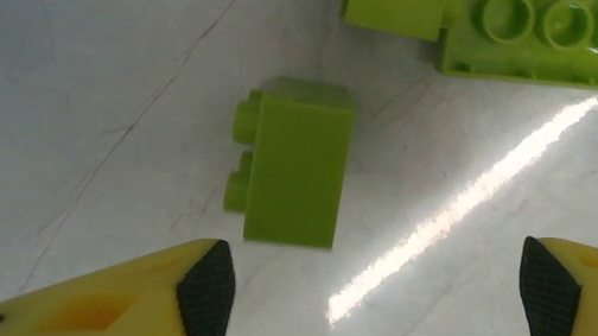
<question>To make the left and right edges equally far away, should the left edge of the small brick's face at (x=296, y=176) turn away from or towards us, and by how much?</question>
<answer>Turn it 2 degrees towards us</answer>
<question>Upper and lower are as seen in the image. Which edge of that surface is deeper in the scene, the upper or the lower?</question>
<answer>Lower</answer>
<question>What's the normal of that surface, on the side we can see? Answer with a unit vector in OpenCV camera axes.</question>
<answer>x=-0.04, y=0.32, z=-0.95</answer>
